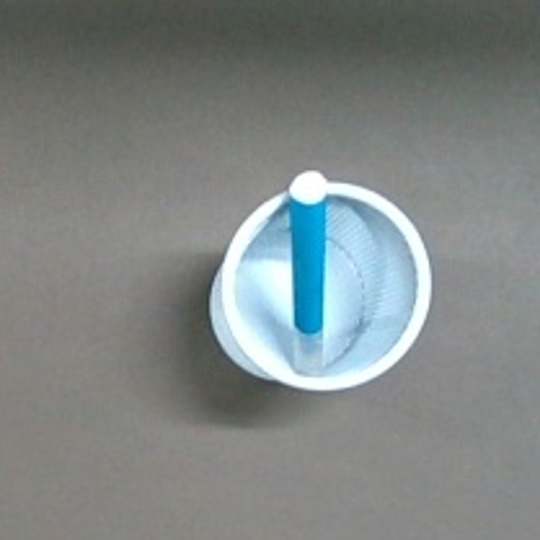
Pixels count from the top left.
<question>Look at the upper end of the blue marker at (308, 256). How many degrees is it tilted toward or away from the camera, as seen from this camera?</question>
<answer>Toward by 49°.</answer>
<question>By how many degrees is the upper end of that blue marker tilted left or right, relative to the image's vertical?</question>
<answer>Left by 1°.</answer>
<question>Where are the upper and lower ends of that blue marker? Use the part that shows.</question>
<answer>(307, 172) and (309, 337)</answer>
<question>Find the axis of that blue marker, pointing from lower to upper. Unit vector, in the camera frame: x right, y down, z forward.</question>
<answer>(-0.06, -0.65, -0.76)</answer>
